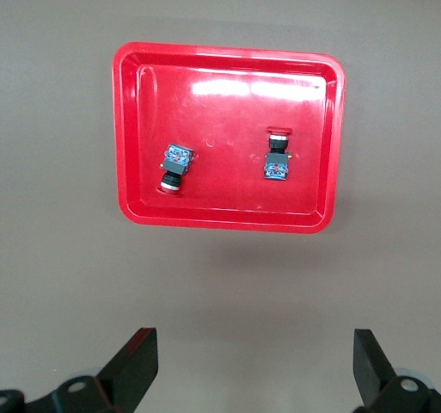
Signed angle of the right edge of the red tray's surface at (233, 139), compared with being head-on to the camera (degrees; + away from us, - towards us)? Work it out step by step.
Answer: Normal (right, down, forward): [-0.16, 0.22, -0.96]
Result: -7
